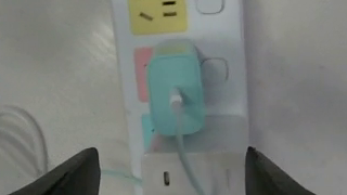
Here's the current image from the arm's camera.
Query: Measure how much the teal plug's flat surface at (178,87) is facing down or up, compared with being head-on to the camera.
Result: Down by 15 deg.
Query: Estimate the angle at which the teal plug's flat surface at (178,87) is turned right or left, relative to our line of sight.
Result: Left by 5 deg.
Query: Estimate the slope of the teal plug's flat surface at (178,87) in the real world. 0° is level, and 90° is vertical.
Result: 2 deg.
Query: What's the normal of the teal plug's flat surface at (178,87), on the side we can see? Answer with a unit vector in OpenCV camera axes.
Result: [-0.10, 0.28, -0.96]
